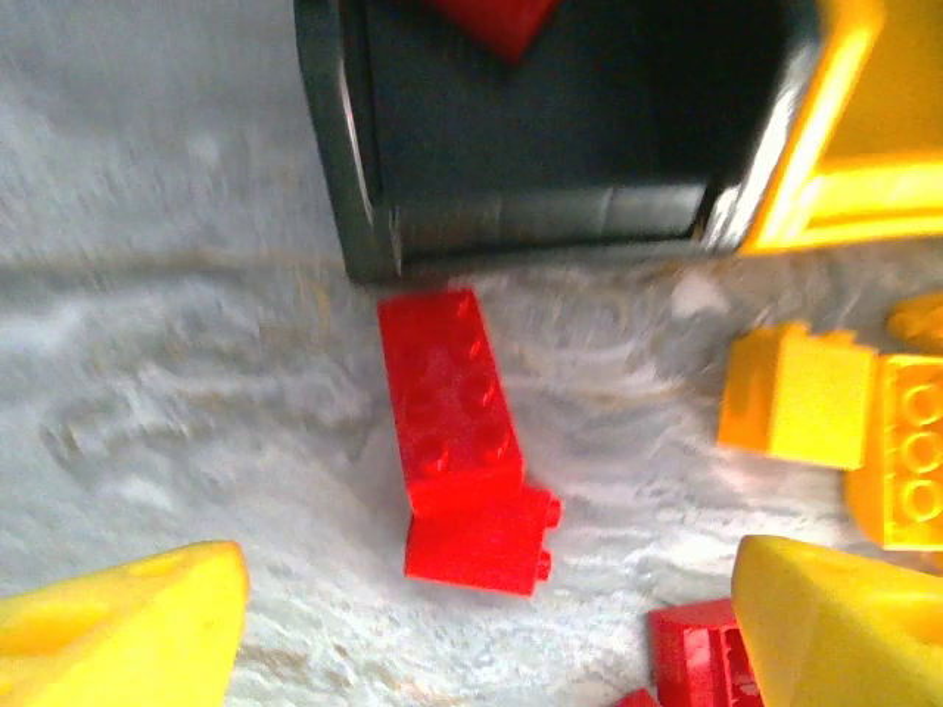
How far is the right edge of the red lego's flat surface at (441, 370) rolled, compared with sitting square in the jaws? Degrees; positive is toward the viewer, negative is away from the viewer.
4
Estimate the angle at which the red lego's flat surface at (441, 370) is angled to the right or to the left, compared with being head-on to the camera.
10 degrees left.
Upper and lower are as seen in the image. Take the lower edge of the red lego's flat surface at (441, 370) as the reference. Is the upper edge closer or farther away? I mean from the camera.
Farther away.
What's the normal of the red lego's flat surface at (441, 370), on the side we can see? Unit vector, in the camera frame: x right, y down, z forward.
(-0.10, -0.54, -0.83)
